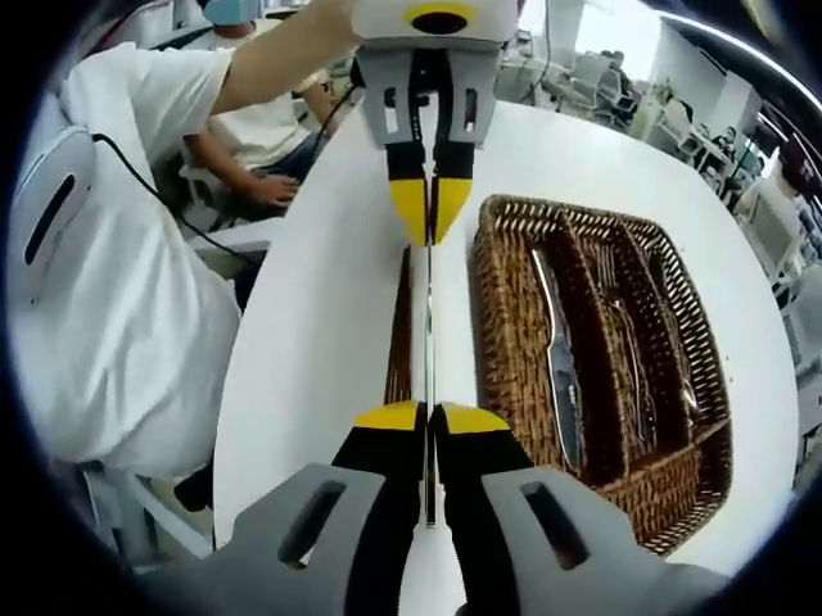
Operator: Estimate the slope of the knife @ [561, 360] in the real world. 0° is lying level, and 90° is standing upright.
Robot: 1 deg
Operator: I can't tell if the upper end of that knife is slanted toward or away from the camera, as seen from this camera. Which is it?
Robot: away
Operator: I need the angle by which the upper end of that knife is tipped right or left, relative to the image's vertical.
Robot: left by 7 deg
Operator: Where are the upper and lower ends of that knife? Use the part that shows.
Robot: [539, 248] and [568, 474]
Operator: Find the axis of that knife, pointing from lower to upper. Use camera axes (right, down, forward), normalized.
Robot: [0.08, -0.88, 0.47]
